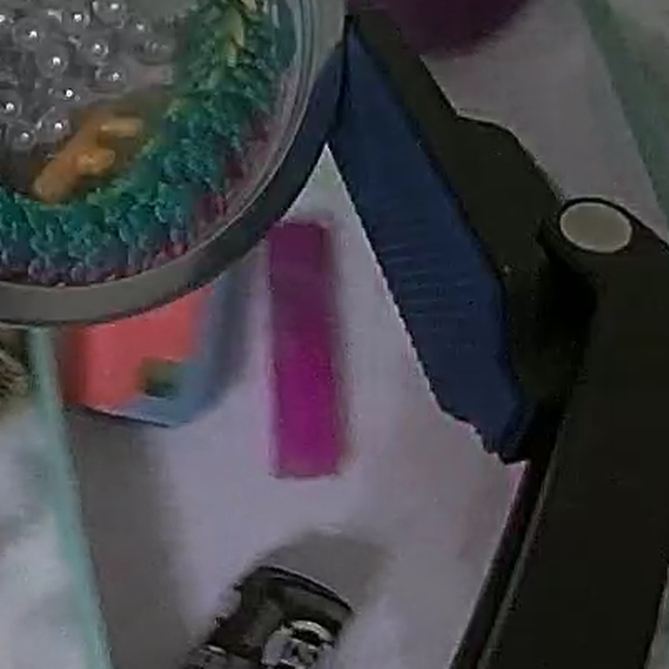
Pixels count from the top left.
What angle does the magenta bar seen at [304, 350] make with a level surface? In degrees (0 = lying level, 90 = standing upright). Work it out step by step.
Ends: upper [295, 218]; lower [311, 480]
Axis, lower to upper (right, down, forward): [-0.10, -0.99, 0.01]
Up: [0.44, -0.20, -0.88]
Result: 8°.
